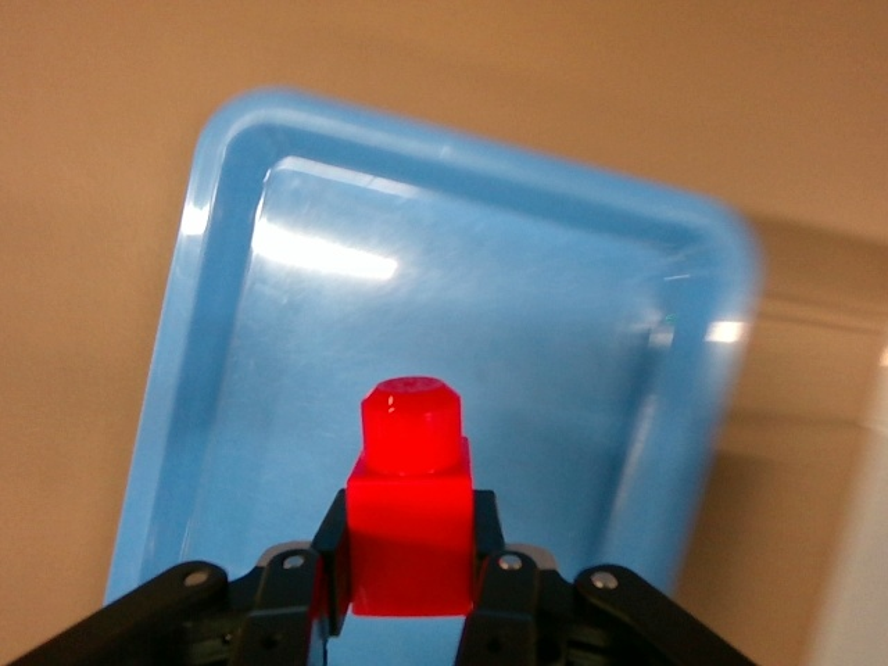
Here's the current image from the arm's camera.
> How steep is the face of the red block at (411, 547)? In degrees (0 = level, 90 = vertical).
3°
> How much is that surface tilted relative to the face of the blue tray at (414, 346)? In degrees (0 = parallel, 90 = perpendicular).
3°
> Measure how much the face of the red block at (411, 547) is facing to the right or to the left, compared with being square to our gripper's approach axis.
0°
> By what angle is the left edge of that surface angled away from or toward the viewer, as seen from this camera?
4° away
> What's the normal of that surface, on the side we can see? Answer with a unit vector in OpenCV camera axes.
x=-0.01, y=0.03, z=-1.00
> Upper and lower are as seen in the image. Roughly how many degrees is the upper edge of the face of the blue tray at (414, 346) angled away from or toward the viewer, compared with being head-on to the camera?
6° toward
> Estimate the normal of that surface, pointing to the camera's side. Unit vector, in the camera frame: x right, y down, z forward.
x=0.02, y=0.07, z=-1.00
